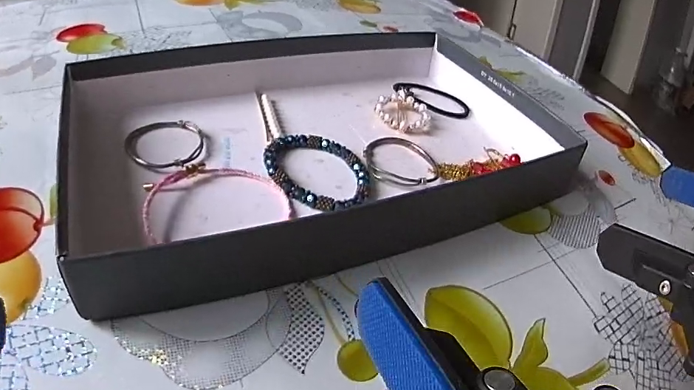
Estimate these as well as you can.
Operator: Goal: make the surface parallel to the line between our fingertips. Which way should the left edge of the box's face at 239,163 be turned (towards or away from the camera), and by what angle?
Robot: Turn it towards the camera by 3°
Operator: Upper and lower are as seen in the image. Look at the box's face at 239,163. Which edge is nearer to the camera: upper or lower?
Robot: Lower
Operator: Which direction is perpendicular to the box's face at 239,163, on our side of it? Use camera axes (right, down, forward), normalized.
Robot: x=0.19, y=-0.75, z=-0.63
